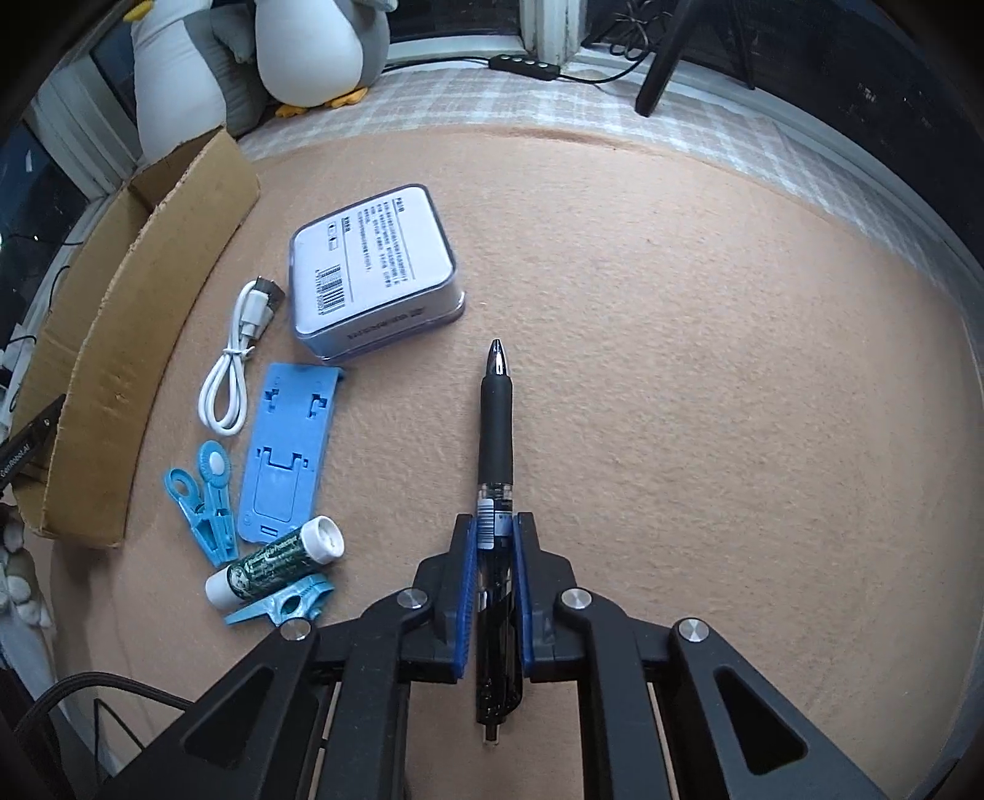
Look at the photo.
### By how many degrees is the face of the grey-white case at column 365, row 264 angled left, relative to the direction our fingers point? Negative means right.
4

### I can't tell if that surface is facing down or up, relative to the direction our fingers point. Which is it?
up

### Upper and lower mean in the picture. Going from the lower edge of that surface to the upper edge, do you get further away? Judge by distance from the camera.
yes

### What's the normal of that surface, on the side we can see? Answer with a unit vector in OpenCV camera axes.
(-0.07, -0.33, -0.94)

